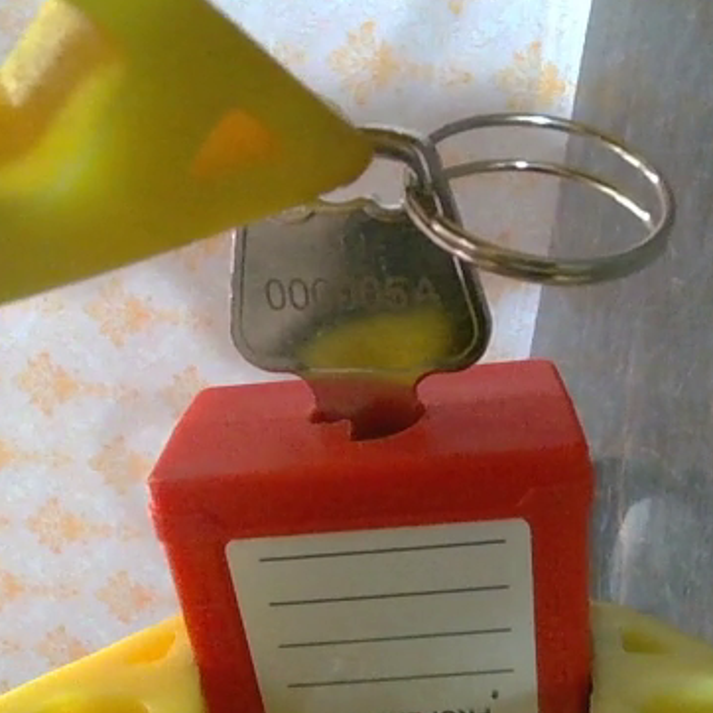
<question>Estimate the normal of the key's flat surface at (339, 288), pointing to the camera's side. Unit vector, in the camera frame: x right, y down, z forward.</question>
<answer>(-0.12, 0.15, -0.98)</answer>
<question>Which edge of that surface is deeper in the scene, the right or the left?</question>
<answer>Left</answer>
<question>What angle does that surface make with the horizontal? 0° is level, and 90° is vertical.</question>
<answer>84°</answer>
